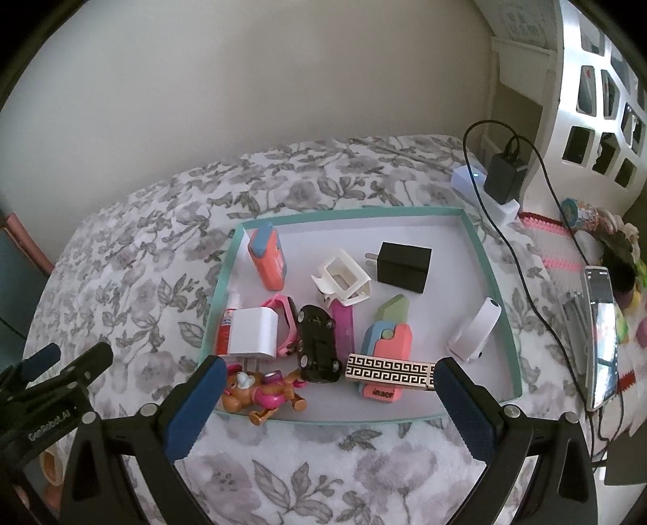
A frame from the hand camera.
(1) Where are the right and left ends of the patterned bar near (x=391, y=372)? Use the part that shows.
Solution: (x=436, y=378) and (x=346, y=365)
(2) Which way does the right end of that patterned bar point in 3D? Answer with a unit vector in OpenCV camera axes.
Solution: x=0.97, y=0.15, z=-0.17
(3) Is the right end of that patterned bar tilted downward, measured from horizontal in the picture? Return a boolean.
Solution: true
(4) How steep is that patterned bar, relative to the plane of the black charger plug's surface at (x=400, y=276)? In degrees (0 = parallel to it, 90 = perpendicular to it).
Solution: 13 degrees
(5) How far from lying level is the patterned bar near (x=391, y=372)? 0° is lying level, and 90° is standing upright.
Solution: 6 degrees
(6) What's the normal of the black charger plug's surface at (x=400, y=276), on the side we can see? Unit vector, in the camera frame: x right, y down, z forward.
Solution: x=-0.43, y=0.70, z=-0.57
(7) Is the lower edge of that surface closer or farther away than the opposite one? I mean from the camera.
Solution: farther away
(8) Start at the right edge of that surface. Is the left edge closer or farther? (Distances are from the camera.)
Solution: farther
